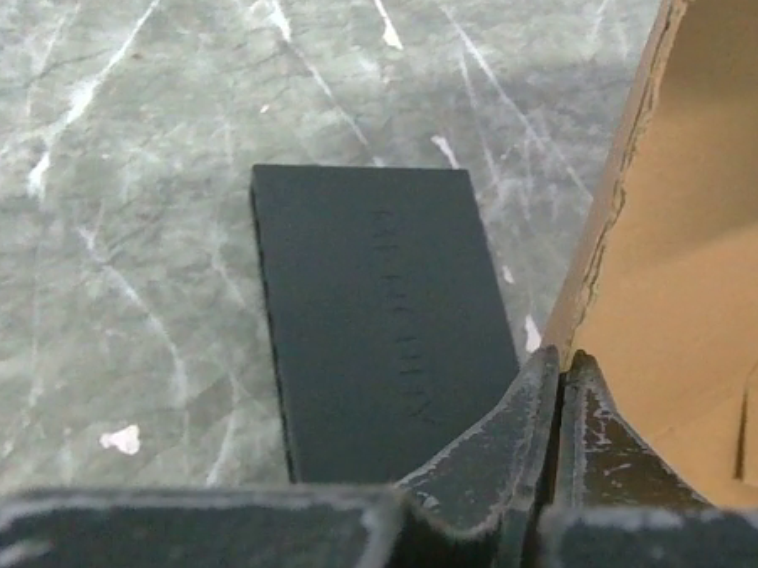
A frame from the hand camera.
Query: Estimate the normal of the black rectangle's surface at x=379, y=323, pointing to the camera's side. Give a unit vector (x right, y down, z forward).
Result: (0.21, -0.43, -0.88)
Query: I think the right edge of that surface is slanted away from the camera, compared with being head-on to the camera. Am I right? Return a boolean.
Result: true
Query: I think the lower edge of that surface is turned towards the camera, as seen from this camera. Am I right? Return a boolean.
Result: true
